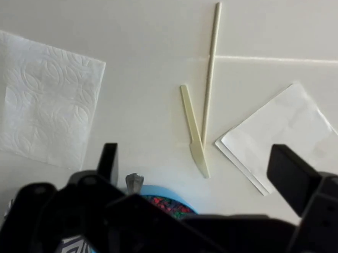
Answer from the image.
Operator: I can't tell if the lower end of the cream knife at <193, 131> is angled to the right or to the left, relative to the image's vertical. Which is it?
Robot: to the right
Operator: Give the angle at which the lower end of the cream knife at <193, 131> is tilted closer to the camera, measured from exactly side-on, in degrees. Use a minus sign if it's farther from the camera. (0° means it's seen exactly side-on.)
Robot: -24
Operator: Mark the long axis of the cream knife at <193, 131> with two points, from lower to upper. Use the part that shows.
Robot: <204, 178> and <183, 84>
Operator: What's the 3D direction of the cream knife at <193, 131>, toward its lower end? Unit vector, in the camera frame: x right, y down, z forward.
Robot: (0.23, 0.90, 0.36)
